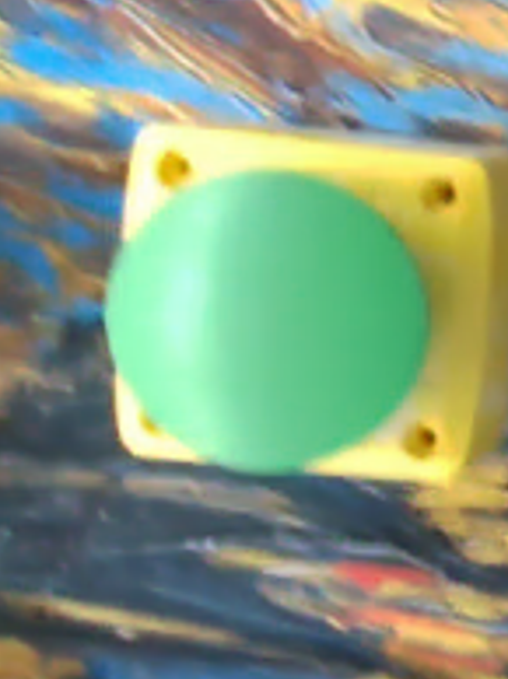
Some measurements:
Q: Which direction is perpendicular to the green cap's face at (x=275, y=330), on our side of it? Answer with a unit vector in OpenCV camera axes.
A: (-0.32, 0.16, -0.94)
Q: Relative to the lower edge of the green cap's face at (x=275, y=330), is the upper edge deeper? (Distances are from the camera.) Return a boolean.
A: false
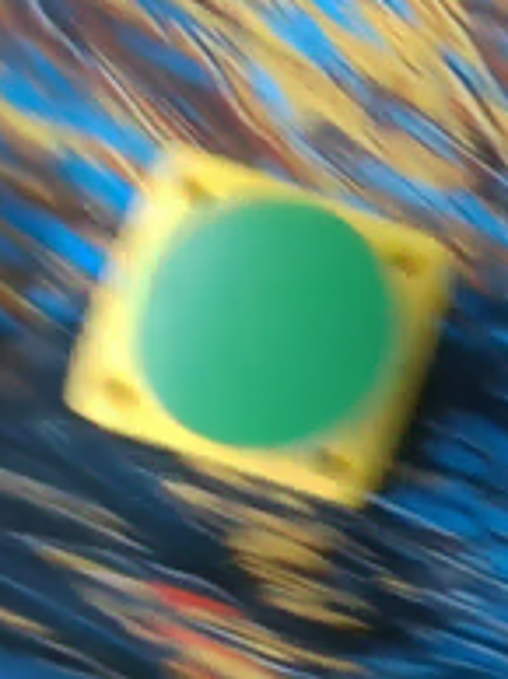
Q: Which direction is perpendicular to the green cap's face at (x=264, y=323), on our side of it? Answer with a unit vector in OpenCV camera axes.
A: (-0.01, -0.08, -1.00)
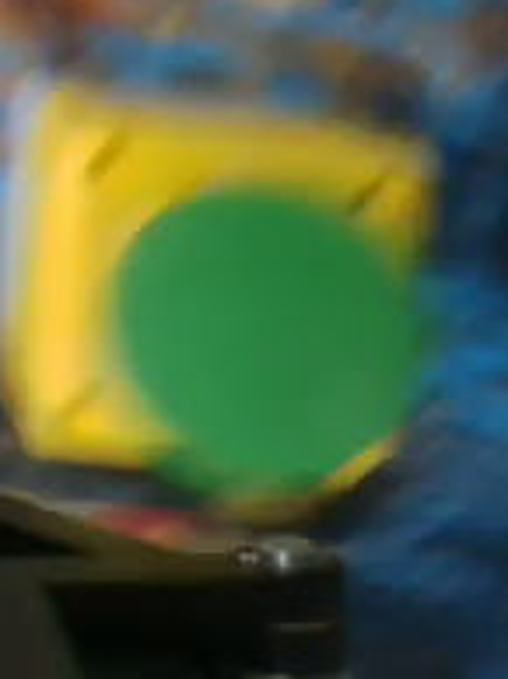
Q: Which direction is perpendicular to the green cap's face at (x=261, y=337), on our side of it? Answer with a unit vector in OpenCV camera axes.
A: (0.27, 0.32, -0.91)
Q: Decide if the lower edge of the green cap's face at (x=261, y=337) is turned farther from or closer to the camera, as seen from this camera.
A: farther
